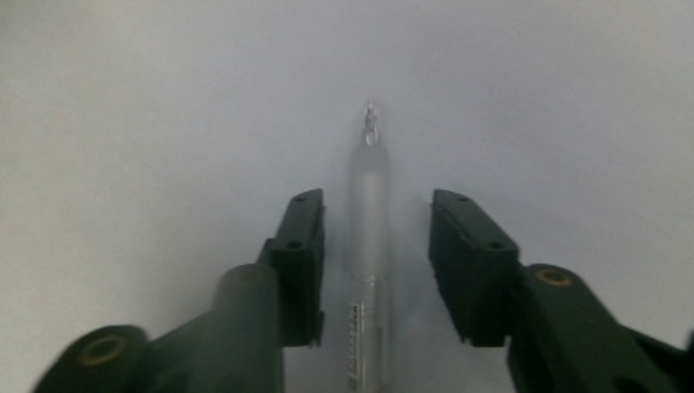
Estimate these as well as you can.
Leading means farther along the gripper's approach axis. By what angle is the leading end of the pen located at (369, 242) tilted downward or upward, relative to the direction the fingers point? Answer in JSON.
{"direction": "up", "degrees": 62}

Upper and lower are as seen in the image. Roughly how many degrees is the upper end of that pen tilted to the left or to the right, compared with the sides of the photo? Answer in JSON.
{"direction": "none", "degrees": 0}

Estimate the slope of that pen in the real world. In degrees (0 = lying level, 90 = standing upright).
1 deg

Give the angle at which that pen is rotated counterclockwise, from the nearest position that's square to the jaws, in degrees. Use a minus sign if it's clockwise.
-1

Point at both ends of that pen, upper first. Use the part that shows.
(369, 105) and (368, 392)

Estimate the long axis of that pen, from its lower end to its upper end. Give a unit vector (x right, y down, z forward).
x=0.01, y=-0.99, z=0.17

